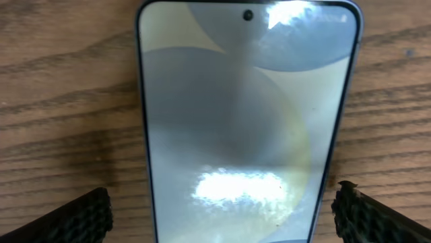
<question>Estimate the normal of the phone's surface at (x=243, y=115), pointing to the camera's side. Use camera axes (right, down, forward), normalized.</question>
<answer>[-0.01, 0.33, -0.94]</answer>
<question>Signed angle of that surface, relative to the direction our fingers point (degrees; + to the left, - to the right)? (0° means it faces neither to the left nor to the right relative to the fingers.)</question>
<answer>0</answer>
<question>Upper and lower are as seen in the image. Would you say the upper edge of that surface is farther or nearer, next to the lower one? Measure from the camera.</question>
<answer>nearer</answer>
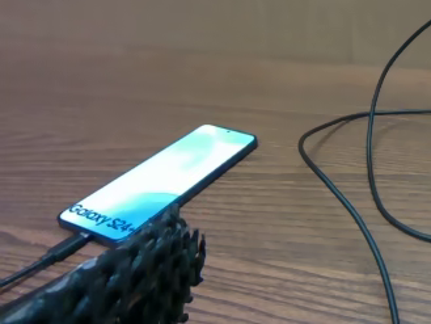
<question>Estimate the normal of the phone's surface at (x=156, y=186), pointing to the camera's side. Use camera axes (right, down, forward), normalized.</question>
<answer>[-0.21, -0.82, -0.54]</answer>
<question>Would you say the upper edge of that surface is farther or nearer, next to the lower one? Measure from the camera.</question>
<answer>farther</answer>
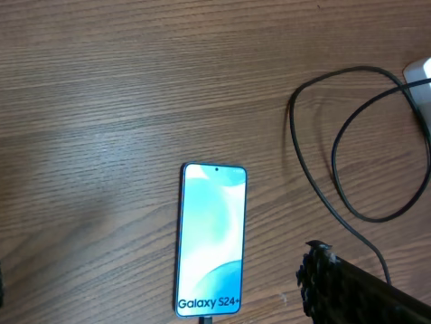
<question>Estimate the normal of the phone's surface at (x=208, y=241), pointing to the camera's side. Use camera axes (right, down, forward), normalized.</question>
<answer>[0.48, -0.03, -0.87]</answer>
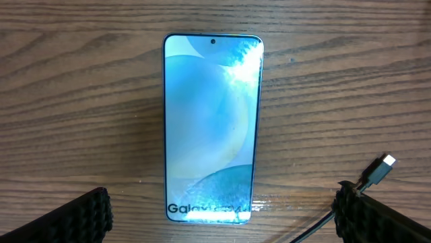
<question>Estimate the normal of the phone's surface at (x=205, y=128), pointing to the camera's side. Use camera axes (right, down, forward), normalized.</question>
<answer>[-0.01, 0.22, -0.98]</answer>
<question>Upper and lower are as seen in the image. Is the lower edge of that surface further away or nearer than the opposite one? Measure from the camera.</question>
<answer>further away</answer>
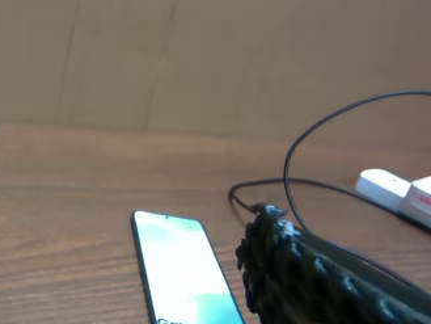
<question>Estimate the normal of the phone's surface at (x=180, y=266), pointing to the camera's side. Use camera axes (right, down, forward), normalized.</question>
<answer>[0.29, -0.85, -0.43]</answer>
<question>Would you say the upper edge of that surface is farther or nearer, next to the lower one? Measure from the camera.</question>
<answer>farther</answer>
